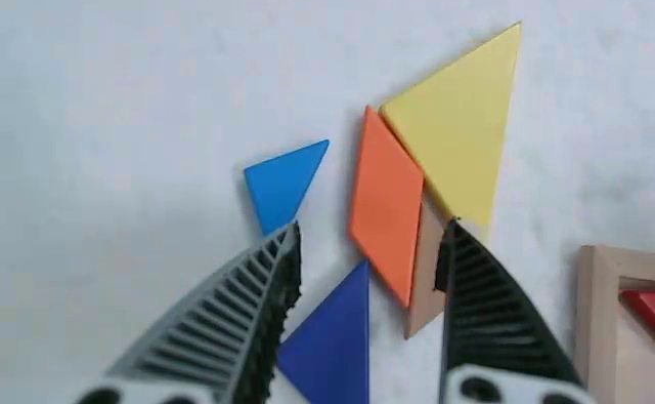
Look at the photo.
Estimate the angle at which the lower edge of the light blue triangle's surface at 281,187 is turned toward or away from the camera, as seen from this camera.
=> toward by 6 degrees
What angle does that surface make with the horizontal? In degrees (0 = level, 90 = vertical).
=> 3 degrees
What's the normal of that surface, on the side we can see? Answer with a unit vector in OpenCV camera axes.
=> x=0.07, y=-0.08, z=-0.99
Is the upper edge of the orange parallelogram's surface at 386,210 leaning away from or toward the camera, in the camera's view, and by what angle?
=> away by 4 degrees
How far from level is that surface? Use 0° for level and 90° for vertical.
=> 1 degree
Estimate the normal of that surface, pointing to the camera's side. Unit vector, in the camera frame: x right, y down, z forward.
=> x=0.03, y=-0.09, z=-1.00
